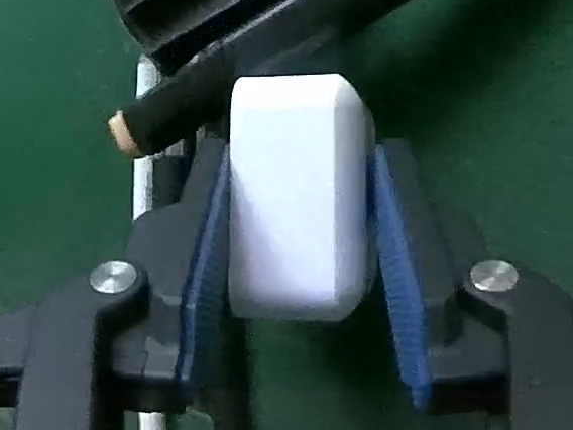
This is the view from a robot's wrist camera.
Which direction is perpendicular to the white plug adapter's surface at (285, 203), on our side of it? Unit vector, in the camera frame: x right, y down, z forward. (-0.18, -0.01, -0.98)
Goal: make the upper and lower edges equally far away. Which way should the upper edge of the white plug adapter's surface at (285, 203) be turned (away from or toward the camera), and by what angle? turn it toward the camera by 2 degrees
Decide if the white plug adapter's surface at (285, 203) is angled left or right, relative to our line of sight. left
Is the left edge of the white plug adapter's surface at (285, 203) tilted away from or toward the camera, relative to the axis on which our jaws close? away from the camera
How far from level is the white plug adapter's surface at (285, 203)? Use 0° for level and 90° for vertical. 21 degrees
